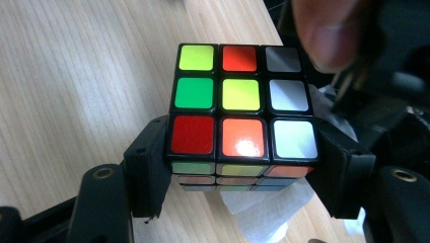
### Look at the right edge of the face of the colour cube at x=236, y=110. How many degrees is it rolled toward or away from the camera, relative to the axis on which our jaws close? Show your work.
Normal (right, down, forward): x=0.03, y=-0.43, z=-0.90
Line between the fingertips: x=1.00, y=0.01, z=0.01
Result: 1 deg away from the camera

